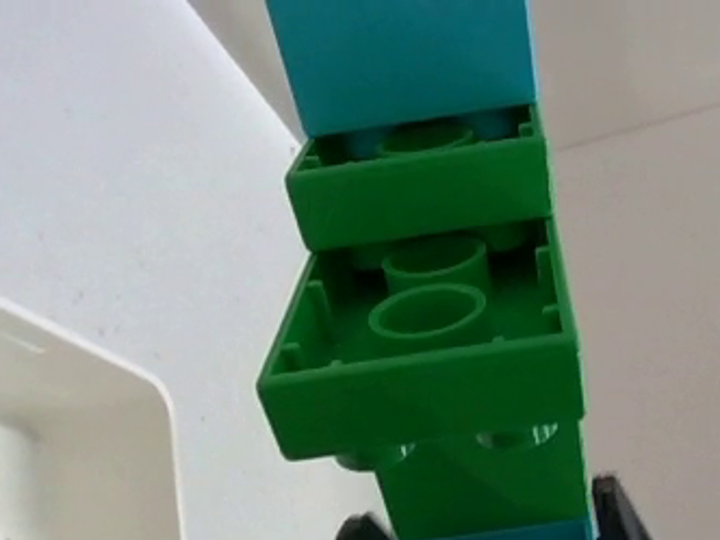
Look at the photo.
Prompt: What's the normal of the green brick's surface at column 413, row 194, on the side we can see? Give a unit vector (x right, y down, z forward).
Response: x=-0.10, y=0.35, z=-0.93

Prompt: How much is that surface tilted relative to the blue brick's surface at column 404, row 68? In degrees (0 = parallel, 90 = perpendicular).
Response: 3°

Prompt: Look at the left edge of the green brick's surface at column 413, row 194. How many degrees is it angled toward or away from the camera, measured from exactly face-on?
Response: away by 3°

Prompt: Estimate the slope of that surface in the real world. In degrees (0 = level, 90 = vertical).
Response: 85°

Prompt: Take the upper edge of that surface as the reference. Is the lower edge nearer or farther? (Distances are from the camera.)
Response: farther

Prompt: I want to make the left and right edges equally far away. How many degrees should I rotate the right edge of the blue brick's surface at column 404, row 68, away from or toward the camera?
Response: turn it away from the camera by 2°

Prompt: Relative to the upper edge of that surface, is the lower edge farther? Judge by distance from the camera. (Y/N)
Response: Y

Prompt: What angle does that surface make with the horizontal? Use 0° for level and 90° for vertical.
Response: 85°

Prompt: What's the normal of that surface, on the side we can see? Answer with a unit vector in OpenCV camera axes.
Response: x=-0.08, y=0.40, z=-0.91

